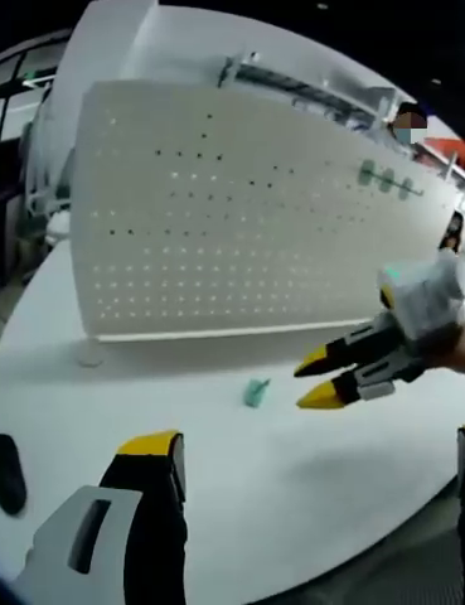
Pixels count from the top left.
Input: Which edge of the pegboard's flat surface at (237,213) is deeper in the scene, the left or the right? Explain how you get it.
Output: Normal (right, down, forward): x=0.24, y=0.55, z=-0.80
Result: Right.
